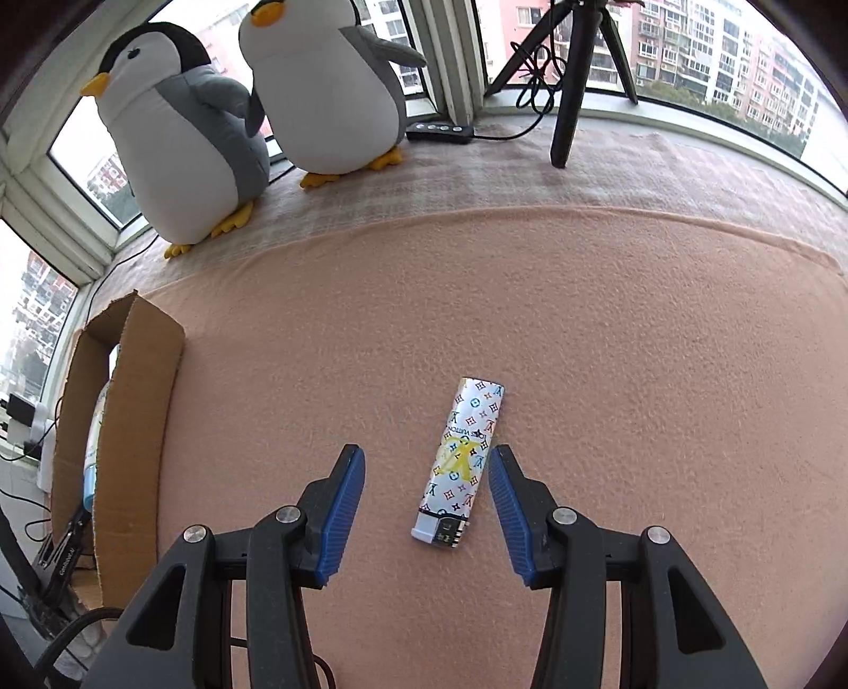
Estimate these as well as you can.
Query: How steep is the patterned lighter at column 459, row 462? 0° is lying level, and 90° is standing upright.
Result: 1 degree
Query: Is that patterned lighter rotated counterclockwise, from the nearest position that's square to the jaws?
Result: no
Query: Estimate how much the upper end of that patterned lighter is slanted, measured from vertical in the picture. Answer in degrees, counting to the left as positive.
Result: -16
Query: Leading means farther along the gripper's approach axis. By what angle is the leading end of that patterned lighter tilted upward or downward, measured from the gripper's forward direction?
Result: upward by 57 degrees
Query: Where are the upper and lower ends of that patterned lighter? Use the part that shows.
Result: column 481, row 379 and column 435, row 545
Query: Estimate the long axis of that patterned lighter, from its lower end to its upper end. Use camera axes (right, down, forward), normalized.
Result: (0.28, -0.89, 0.37)
